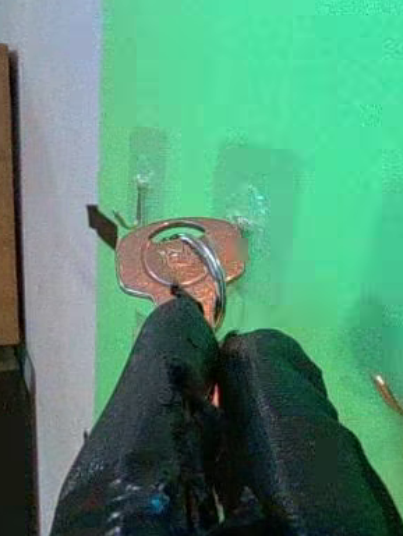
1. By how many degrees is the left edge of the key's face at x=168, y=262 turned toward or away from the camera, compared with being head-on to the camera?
Toward the camera by 3°
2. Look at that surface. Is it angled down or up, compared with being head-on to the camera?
Up
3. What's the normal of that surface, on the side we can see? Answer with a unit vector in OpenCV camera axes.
x=0.08, y=-0.58, z=-0.81
